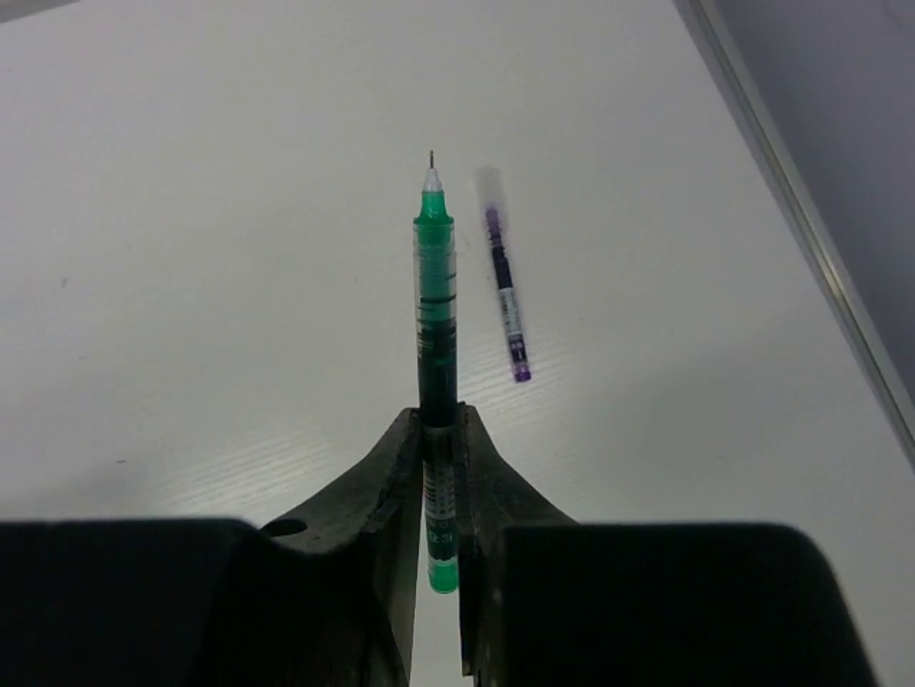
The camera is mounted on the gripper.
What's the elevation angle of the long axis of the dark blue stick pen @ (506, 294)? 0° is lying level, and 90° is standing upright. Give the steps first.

Ends: lower (523, 381); upper (489, 205)
Axis, upper to lower (right, down, forward): [0.17, 0.97, -0.20]
Up: [0.04, -0.20, -0.98]
Result: 1°

